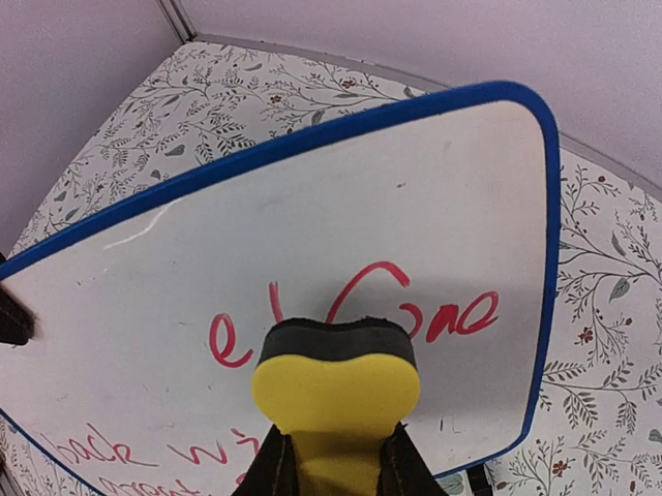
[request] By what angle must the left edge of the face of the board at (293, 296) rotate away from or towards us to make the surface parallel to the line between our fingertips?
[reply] turn it 3 degrees away from us
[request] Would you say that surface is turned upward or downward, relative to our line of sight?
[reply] downward
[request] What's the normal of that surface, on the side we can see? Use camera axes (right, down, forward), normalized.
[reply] [0.06, 0.39, -0.92]
